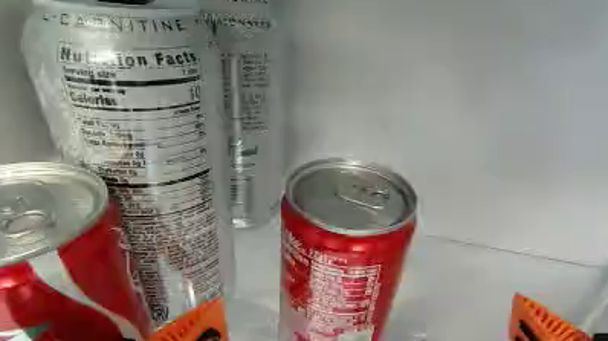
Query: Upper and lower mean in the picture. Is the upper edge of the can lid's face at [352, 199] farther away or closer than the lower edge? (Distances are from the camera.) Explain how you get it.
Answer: Normal (right, down, forward): (0.02, -0.84, -0.55)
Result: farther away
